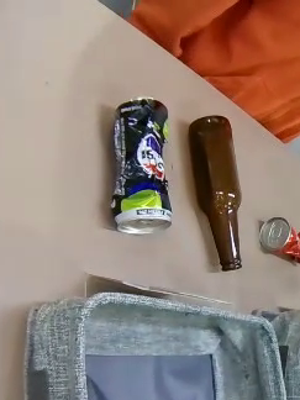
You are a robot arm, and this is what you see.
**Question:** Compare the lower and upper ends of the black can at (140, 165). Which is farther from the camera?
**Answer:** The upper end.

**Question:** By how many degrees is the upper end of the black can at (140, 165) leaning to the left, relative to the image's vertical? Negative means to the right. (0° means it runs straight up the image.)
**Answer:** 2

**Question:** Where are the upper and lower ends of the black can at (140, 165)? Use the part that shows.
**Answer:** (139, 98) and (143, 233)

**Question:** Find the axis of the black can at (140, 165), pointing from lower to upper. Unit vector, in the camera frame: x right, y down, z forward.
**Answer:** (-0.07, -0.95, 0.29)

